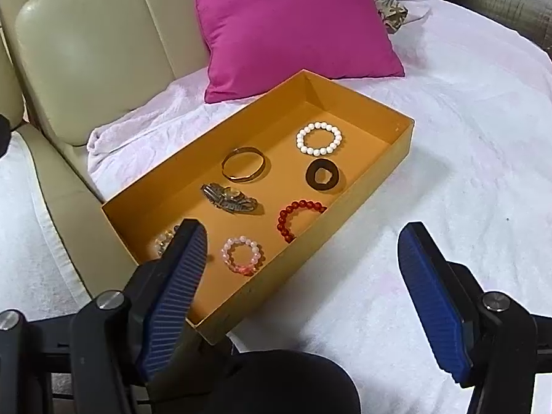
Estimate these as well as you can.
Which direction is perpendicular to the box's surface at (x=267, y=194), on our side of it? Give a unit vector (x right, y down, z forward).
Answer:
[-0.08, -0.59, -0.80]
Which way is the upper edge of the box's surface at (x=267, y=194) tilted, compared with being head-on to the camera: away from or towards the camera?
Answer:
Away.
